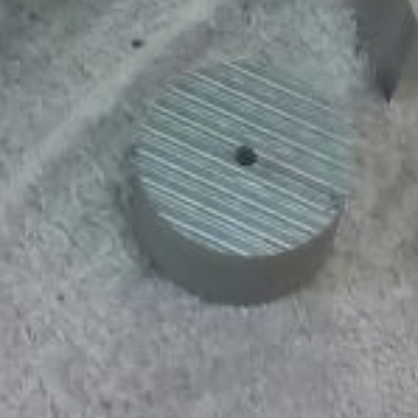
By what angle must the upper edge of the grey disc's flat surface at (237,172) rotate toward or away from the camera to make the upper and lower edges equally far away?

turn it toward the camera by 26 degrees

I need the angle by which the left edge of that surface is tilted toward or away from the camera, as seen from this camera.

toward the camera by 6 degrees

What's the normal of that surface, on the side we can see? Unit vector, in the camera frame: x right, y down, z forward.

x=0.08, y=-0.42, z=-0.90

